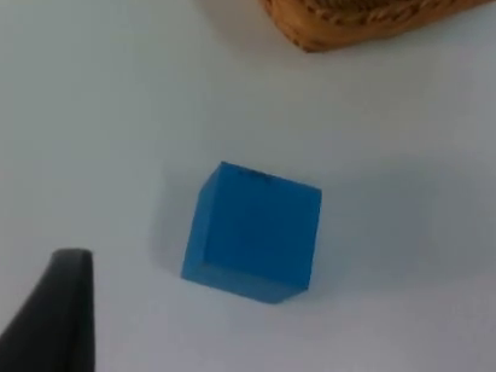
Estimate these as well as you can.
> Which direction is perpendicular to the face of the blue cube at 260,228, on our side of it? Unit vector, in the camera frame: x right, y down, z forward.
x=0.24, y=-0.29, z=-0.92
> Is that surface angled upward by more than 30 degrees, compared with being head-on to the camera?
no
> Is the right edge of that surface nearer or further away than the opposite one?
further away
